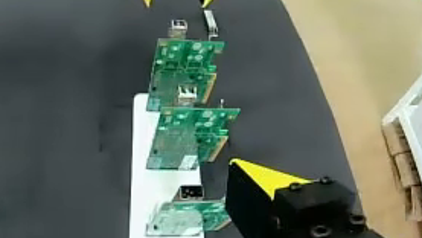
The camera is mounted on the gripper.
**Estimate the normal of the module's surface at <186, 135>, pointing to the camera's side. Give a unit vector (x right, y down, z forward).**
(0.13, 0.85, -0.51)

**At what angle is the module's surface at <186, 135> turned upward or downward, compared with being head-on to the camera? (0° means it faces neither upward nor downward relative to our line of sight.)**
down by 61°

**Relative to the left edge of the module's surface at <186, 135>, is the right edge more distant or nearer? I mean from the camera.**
more distant

